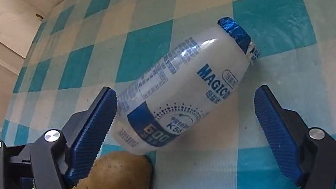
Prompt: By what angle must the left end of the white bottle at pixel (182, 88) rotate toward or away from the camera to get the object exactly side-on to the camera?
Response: Turn it toward the camera by 8°.

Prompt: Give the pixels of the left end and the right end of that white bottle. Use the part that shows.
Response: (118, 142) and (245, 31)

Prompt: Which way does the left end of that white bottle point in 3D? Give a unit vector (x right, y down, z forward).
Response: [-0.74, 0.65, 0.19]

